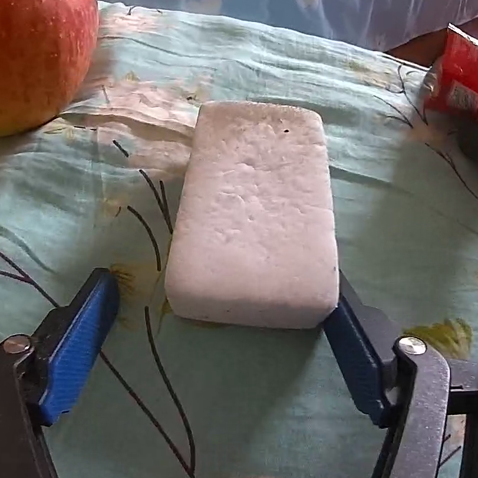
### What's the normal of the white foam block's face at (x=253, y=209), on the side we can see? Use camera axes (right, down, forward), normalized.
(0.09, -0.42, -0.90)

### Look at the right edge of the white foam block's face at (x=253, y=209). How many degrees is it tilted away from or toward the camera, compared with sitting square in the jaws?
Away by 1 degree

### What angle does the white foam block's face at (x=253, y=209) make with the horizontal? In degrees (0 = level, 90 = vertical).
3 degrees

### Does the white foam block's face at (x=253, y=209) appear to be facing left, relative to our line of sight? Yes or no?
No

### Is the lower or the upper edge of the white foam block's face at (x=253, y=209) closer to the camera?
Lower

